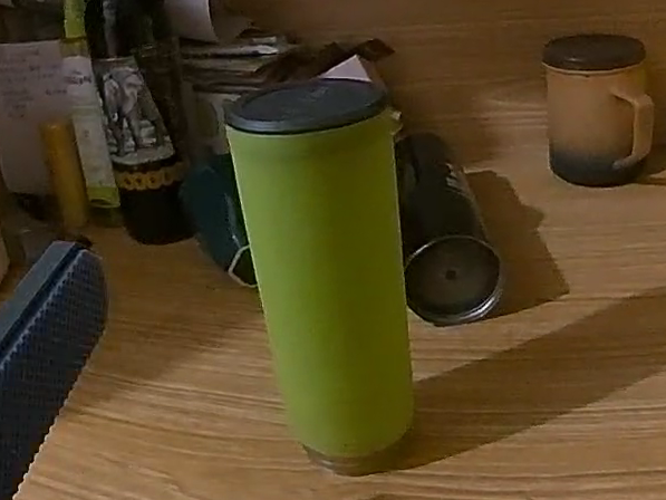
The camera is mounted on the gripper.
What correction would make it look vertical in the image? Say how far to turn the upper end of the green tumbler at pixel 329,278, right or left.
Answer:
turn it right by 9°
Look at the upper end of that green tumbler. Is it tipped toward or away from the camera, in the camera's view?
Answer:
toward the camera
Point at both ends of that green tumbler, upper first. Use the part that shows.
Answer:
301,81 and 363,473
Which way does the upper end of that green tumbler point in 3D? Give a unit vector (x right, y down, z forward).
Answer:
[-0.12, -0.86, -0.49]
